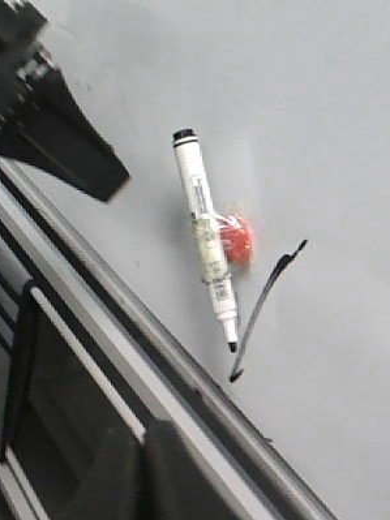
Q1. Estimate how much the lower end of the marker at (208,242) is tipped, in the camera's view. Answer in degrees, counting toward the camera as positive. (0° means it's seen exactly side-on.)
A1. -1

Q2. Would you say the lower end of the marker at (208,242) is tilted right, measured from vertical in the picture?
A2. Yes.

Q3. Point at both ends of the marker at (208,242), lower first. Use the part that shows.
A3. (234,351) and (182,130)

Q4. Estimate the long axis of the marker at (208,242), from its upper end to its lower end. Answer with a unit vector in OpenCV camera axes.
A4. x=0.23, y=0.97, z=0.04

